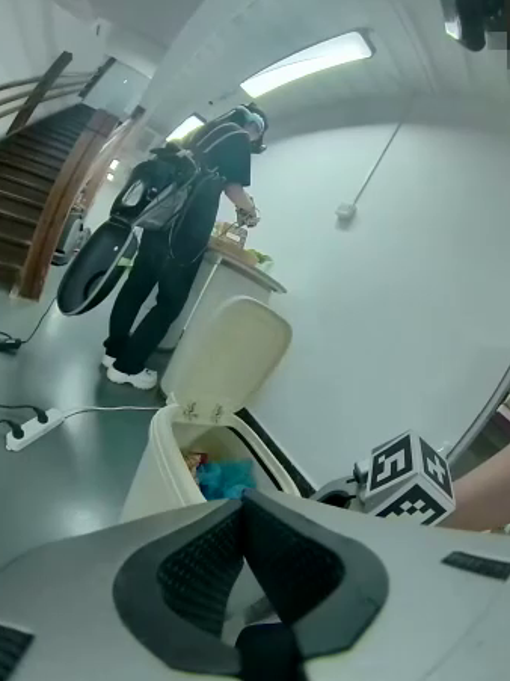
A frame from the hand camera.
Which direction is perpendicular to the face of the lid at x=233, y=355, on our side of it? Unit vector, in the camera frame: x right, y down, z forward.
(0.41, 0.47, -0.78)
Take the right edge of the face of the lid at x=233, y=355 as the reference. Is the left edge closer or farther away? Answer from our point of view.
Closer.
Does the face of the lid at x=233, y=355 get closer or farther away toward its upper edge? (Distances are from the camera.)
Closer.
